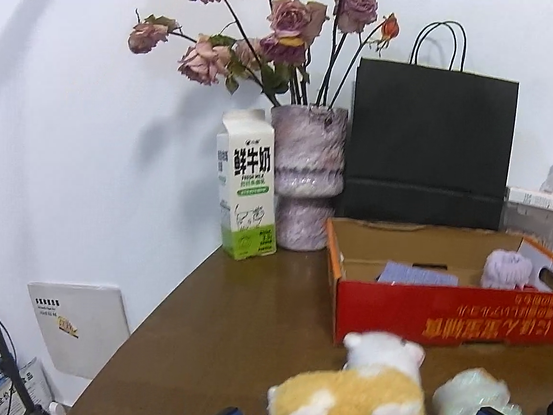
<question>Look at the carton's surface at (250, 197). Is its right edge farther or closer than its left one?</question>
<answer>farther</answer>
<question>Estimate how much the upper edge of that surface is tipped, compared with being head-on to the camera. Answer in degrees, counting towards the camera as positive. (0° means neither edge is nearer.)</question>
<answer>9</answer>
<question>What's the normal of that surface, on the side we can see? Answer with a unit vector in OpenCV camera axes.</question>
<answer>x=0.39, y=0.18, z=-0.90</answer>
